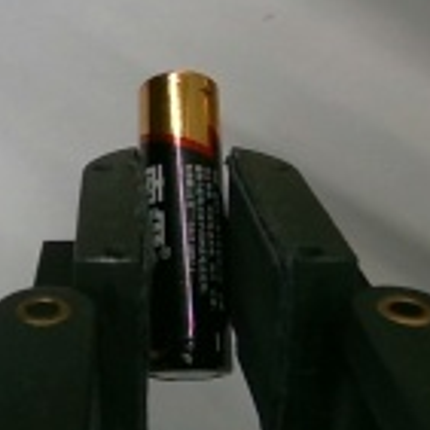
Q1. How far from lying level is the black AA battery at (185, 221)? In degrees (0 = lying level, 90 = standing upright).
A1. 8 degrees

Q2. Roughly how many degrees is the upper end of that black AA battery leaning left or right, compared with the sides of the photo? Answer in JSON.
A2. {"direction": "left", "degrees": 3}

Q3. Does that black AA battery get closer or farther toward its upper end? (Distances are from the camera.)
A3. Farther

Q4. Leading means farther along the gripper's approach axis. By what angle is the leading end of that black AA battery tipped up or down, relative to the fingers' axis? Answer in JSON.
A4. {"direction": "up", "degrees": 50}

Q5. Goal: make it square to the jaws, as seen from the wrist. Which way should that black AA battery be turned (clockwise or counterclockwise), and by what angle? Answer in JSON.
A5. {"turn": "clockwise", "degrees": 2}

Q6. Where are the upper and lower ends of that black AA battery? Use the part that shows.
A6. (176, 71) and (194, 377)

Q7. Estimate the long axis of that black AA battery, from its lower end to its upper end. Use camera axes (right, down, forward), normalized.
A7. [-0.07, -0.95, 0.30]

